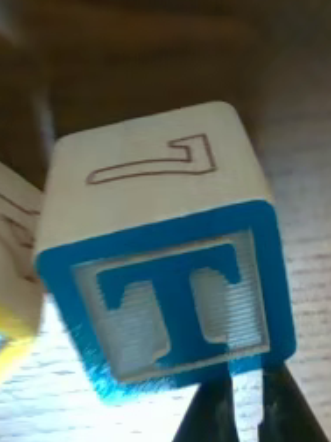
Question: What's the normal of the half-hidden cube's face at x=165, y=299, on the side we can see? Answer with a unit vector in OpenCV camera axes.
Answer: (0.07, 0.49, -0.87)

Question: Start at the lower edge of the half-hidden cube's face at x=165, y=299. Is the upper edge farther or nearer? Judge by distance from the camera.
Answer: Nearer

